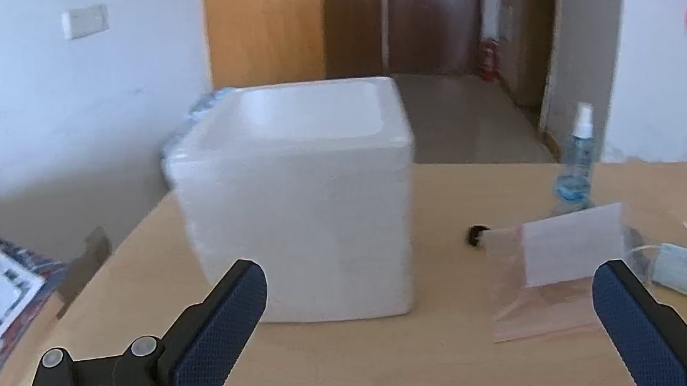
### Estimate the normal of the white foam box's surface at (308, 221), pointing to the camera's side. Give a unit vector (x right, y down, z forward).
(-0.04, 0.51, -0.86)

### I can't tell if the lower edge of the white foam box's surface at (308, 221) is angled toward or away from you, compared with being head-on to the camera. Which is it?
away

